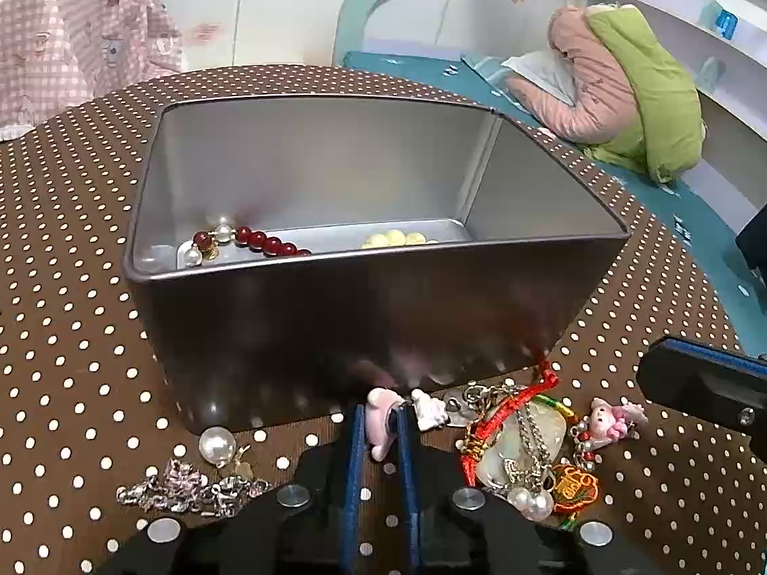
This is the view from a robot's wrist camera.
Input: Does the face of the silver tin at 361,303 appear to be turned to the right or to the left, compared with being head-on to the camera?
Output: to the right
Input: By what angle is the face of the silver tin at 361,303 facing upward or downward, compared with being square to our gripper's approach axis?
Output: 36 degrees downward
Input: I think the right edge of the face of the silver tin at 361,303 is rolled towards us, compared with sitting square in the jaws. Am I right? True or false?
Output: false
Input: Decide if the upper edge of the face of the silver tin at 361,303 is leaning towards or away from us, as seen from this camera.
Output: towards us
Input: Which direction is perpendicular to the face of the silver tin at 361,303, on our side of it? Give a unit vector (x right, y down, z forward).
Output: (0.34, 0.70, -0.63)
